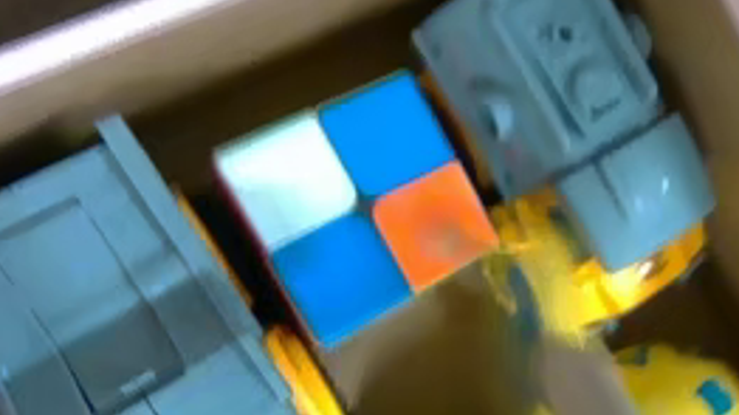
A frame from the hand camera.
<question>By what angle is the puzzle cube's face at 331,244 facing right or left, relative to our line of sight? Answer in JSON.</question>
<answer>{"direction": "right", "degrees": 5}</answer>
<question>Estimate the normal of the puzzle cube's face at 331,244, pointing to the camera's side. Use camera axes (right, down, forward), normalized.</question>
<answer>[0.13, -0.08, -0.99]</answer>
